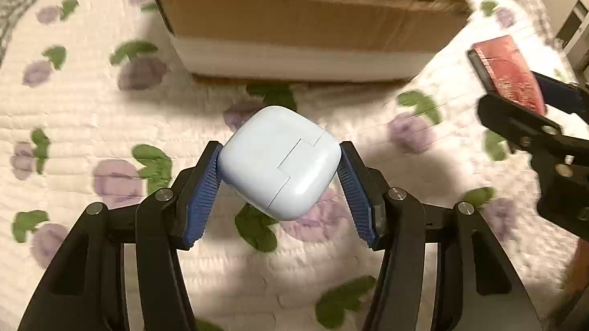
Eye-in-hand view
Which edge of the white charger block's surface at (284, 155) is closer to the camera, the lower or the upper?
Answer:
lower
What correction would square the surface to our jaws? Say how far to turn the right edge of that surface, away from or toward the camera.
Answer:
turn it 1° toward the camera
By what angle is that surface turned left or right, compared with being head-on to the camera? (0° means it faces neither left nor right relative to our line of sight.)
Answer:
4° right
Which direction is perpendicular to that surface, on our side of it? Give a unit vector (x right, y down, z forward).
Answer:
(0.09, -0.34, -0.93)
